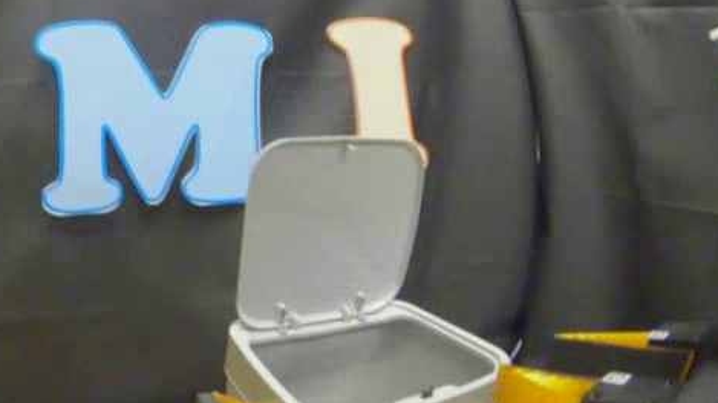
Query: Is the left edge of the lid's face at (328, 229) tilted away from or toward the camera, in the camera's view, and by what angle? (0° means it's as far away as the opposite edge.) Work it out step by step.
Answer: Normal (right, down, forward): (0.54, 0.23, -0.81)
Result: toward by 30°
